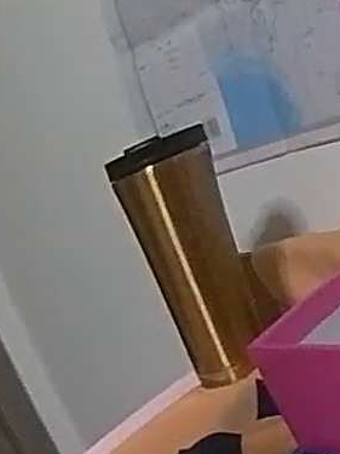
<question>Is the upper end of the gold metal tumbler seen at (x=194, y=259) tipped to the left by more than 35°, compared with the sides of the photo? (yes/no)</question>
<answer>No</answer>
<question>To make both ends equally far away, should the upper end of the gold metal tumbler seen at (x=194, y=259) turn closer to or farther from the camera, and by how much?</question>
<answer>Turn it 13° farther from the camera</answer>
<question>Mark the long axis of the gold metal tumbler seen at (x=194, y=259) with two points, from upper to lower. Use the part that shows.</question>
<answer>(x=151, y=138) and (x=243, y=378)</answer>
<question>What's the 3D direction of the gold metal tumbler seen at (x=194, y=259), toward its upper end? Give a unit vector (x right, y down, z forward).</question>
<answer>[-0.38, -0.91, -0.17]</answer>
